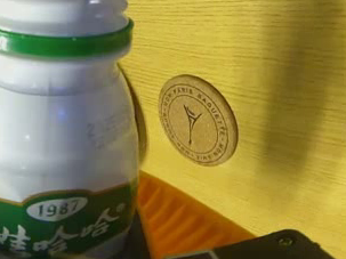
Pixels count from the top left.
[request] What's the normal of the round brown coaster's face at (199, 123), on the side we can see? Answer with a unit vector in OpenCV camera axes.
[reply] x=-0.73, y=0.42, z=-0.54
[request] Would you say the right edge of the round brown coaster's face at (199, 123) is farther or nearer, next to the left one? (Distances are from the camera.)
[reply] Nearer
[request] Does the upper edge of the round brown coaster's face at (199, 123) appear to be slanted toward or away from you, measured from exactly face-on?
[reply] Toward me
